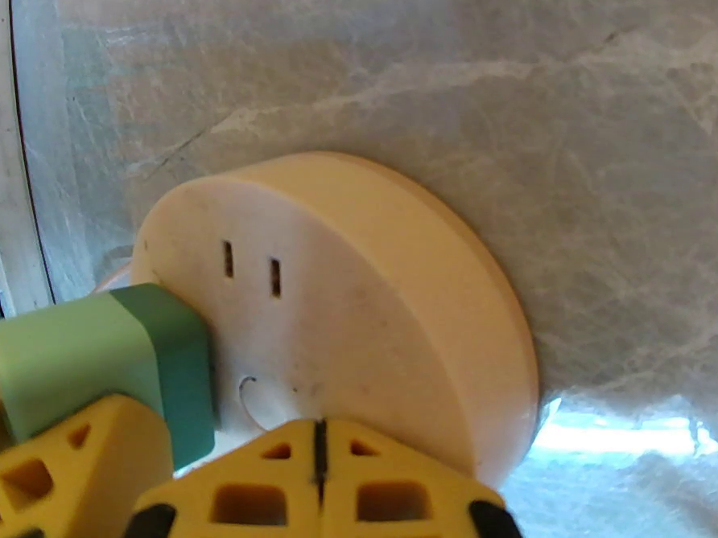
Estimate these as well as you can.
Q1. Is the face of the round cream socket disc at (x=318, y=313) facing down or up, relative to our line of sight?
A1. down

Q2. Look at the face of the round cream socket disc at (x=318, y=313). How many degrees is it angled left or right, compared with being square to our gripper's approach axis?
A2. 41 degrees left

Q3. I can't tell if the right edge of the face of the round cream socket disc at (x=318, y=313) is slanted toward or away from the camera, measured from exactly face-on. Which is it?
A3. toward the camera

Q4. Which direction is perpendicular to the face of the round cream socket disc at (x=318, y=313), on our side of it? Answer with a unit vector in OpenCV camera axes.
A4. (-0.56, 0.28, -0.78)

